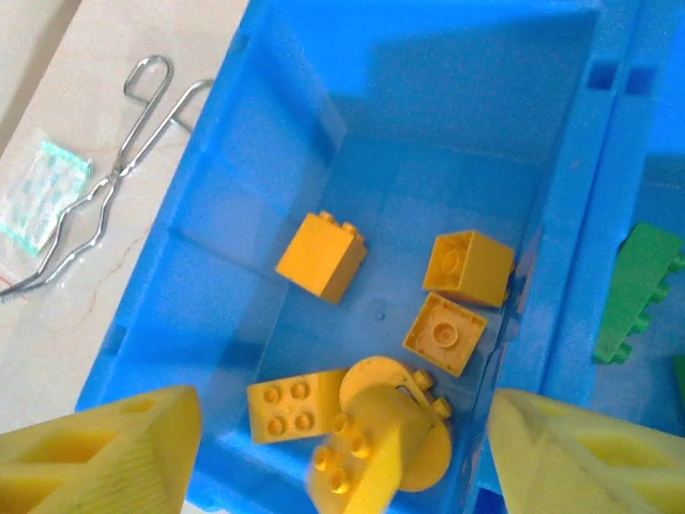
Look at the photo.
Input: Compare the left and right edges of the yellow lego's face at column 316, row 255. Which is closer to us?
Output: Right
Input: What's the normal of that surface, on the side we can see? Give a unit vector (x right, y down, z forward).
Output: (-0.28, -0.22, -0.94)
